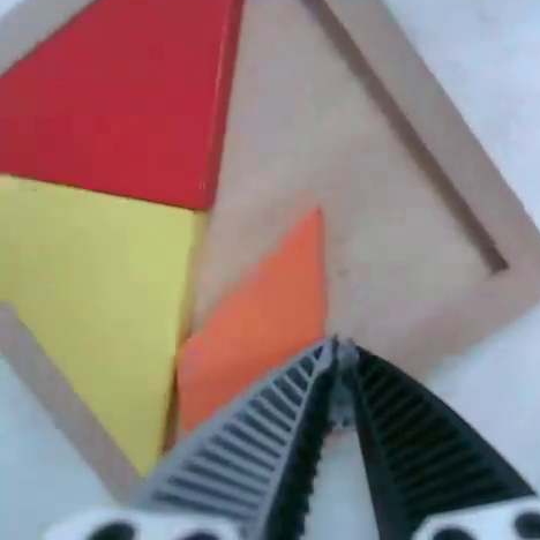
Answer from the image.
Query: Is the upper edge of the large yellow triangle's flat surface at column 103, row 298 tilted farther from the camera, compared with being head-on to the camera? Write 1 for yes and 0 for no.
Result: 0
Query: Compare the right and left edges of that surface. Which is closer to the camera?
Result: Right.
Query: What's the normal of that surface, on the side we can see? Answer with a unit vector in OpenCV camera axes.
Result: (-0.20, 0.14, -0.97)
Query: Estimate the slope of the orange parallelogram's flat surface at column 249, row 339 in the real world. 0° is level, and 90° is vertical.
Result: 9°.
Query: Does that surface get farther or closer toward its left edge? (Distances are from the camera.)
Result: Farther.
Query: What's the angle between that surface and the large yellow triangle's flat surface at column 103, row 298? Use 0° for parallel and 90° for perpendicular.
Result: 10°.
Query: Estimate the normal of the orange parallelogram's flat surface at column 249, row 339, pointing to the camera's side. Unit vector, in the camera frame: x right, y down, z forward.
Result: (-0.22, -0.02, -0.98)
